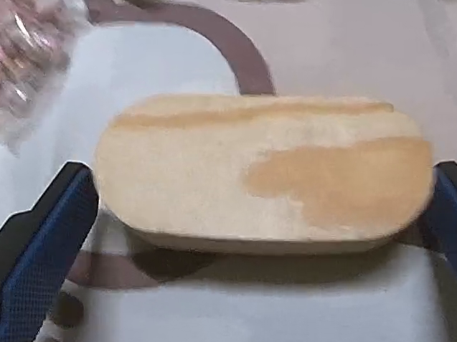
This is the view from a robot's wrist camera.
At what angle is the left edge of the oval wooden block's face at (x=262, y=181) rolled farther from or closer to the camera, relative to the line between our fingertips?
Farther by 5°
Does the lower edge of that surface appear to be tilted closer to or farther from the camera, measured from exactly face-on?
Closer
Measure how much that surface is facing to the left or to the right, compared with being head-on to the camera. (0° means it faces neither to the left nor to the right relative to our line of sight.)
Left by 4°
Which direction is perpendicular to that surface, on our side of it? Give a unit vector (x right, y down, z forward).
[-0.12, -0.36, -0.92]
